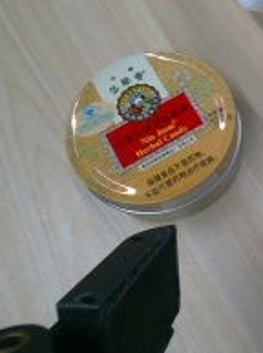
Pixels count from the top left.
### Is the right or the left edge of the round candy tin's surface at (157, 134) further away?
left

